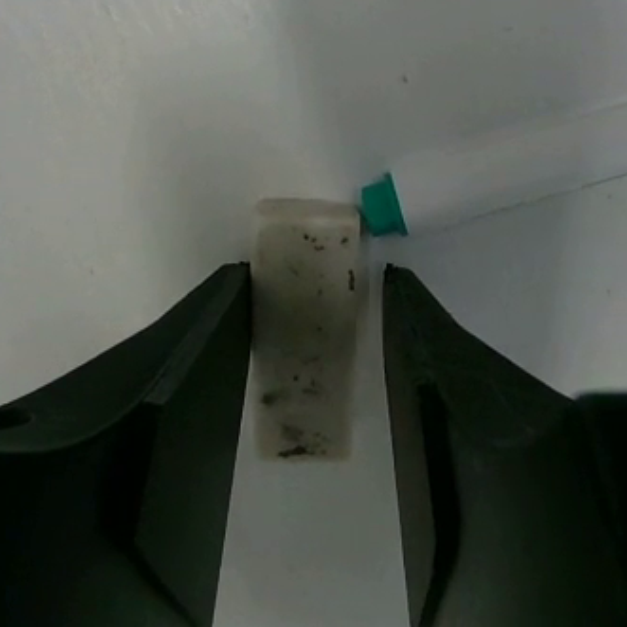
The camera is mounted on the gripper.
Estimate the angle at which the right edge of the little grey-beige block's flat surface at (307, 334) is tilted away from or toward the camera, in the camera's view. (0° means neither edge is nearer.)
3 degrees toward

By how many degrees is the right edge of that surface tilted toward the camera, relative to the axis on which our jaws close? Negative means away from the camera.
0

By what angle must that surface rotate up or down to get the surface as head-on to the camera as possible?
turn it 26 degrees up

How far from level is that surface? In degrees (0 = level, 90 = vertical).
4 degrees

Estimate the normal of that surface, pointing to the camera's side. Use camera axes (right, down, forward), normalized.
(-0.04, 0.41, -0.91)

